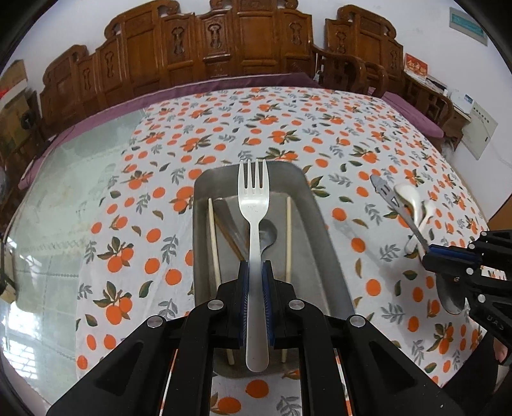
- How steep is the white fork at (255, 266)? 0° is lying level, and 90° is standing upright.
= 5°.
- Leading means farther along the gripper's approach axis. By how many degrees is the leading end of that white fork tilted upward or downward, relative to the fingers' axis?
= Upward by 46°.
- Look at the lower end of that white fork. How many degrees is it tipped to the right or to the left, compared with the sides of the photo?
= To the right by 1°.
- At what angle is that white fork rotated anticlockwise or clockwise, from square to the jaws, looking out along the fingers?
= Anticlockwise by 2°.
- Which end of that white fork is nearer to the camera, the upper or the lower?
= The lower end.
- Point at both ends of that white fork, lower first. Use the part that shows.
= (257, 372) and (252, 160)
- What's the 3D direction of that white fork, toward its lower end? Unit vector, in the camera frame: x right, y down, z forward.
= (0.02, 0.85, -0.52)
